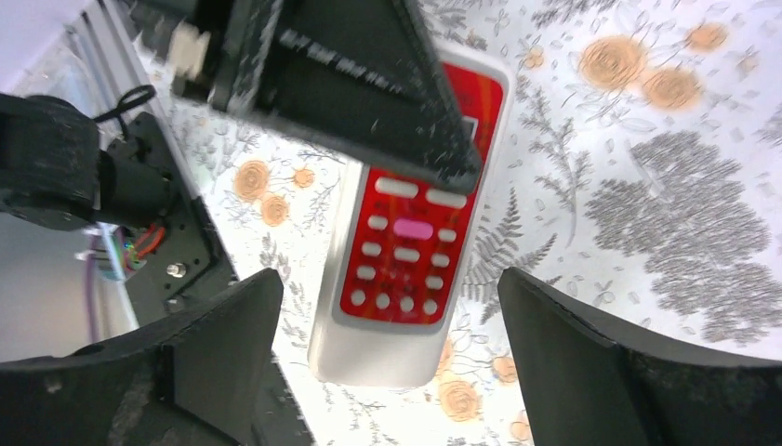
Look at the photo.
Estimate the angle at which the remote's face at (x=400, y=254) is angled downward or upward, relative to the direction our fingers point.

Up by 34°

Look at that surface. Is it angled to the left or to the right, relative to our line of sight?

Right

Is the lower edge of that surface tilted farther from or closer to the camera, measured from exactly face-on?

Farther

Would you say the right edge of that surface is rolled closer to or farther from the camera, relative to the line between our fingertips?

Farther

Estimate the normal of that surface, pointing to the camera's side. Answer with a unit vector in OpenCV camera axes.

(0.25, 0.26, -0.93)

